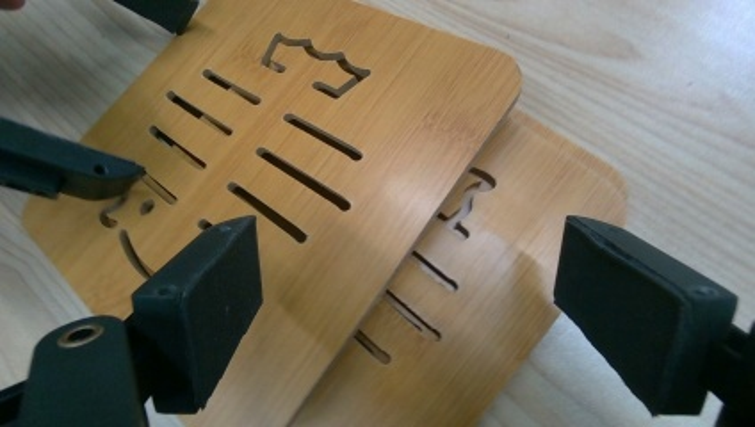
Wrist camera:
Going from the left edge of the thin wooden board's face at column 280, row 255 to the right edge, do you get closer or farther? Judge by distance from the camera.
closer
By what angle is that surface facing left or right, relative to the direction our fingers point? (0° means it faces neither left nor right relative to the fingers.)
left by 16 degrees
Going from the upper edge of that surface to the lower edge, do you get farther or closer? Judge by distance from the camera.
closer
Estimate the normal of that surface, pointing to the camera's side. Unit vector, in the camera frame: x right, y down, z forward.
x=-0.22, y=-0.33, z=-0.92
